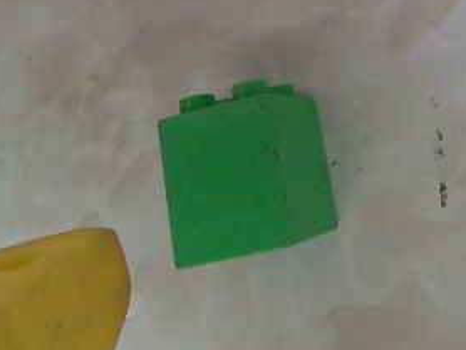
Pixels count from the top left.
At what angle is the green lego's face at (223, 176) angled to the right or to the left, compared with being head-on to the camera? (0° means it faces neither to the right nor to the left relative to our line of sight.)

29 degrees left

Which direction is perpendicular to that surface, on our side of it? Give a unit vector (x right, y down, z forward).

(-0.48, 0.04, -0.88)

